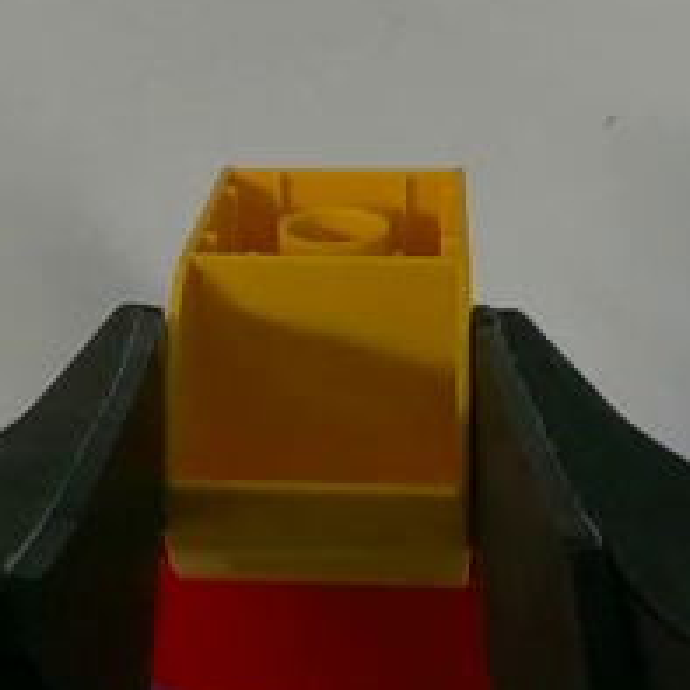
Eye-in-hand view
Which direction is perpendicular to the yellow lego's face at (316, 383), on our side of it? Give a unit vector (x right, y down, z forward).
(-0.05, -0.20, -0.98)
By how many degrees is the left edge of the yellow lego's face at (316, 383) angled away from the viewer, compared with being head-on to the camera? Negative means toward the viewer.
4
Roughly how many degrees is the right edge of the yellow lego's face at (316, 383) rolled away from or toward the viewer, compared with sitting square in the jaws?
3° toward.
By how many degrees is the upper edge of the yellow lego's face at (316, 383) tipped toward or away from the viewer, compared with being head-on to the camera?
10° away.
